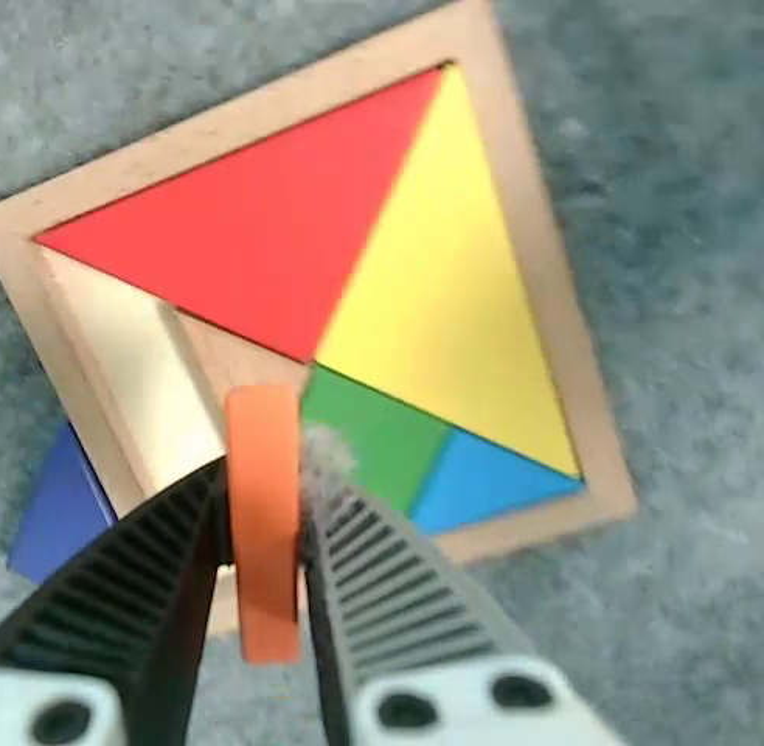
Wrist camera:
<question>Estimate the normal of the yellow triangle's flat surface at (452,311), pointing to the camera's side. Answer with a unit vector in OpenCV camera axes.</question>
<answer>[0.12, 0.24, -0.96]</answer>
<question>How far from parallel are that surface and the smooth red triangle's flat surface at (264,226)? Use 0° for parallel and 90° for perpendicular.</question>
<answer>2 degrees</answer>
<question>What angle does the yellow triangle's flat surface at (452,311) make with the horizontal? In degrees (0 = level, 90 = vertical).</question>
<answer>3 degrees</answer>
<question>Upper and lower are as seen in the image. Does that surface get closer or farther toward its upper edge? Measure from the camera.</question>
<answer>closer</answer>
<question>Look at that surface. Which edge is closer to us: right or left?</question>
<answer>left</answer>
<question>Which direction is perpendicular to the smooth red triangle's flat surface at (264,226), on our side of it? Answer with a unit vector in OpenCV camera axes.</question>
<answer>[0.08, 0.25, -0.96]</answer>
